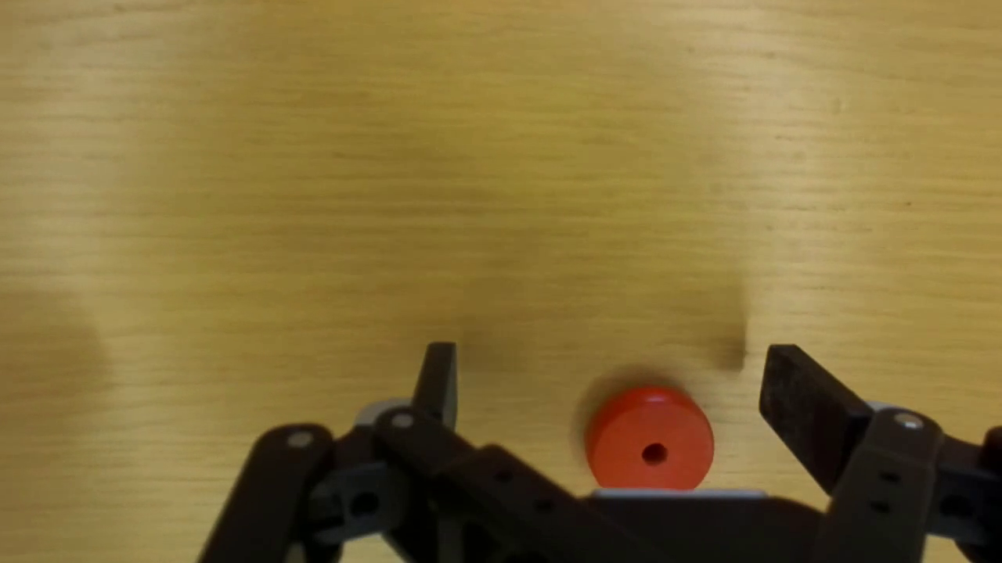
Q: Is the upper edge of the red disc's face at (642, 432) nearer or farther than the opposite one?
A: Nearer.
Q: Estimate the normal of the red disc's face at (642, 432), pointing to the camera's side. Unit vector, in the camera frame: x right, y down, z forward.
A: (0.03, 0.26, -0.97)
